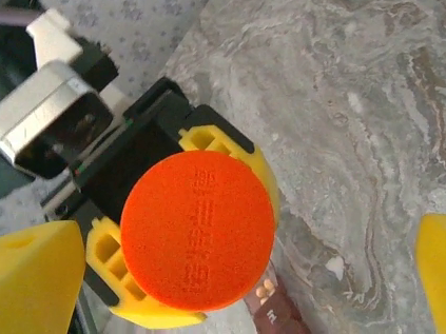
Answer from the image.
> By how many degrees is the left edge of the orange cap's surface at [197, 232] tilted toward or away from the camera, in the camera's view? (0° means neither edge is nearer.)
4° away from the camera
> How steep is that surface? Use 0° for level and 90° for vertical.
43°
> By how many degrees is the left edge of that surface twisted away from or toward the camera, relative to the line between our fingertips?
3° toward the camera
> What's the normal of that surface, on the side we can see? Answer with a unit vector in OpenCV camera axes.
(-0.01, -0.26, -0.97)
